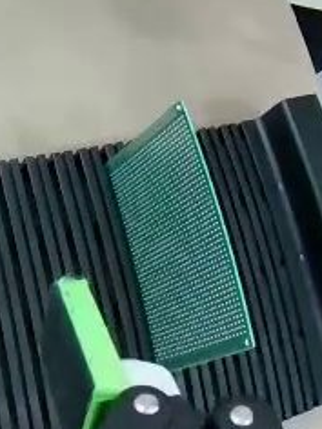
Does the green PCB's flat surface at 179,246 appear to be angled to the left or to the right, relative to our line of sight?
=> left
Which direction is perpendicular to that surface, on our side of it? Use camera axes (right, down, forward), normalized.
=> [-0.79, 0.09, -0.60]
